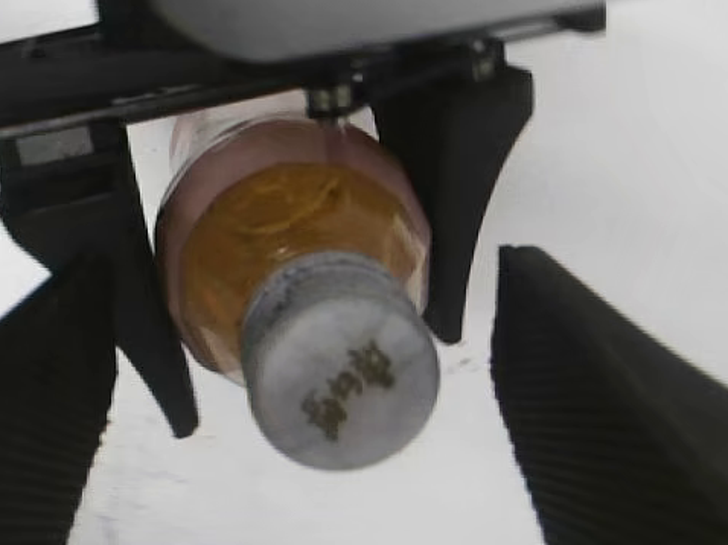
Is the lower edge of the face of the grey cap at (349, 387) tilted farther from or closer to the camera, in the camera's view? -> Farther from the camera.
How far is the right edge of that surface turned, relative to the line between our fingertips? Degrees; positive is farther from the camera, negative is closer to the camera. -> 8
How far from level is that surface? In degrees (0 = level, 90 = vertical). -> 3 deg.
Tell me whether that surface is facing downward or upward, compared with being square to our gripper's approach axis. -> Upward.
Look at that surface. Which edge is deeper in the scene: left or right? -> The right edge.
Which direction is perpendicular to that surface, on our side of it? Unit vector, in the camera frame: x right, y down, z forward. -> (0.22, 0.29, -0.93)
